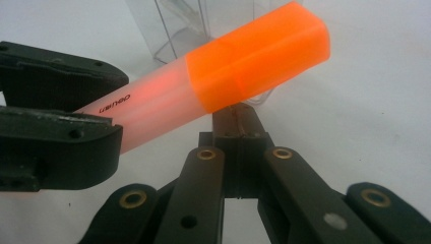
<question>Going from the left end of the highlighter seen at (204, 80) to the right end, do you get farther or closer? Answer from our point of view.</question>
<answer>Closer.</answer>
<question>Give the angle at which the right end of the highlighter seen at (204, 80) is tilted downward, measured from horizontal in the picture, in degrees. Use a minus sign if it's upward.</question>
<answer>-26</answer>
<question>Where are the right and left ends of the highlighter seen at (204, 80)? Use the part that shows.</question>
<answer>(324, 22) and (90, 137)</answer>
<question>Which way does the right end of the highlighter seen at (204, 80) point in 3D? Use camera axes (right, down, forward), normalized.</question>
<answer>x=0.90, y=-0.41, z=-0.16</answer>
